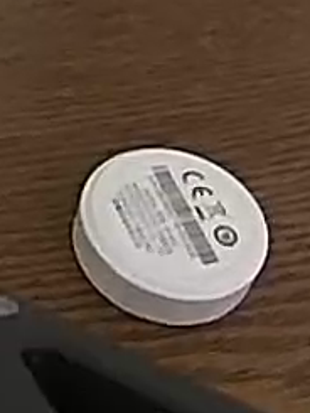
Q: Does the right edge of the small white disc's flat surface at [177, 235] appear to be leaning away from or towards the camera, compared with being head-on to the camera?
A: Away.
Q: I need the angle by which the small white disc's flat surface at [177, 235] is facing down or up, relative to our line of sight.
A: Up by 42°.
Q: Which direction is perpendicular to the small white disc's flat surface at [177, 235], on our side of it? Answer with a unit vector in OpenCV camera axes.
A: x=0.27, y=-0.66, z=-0.70
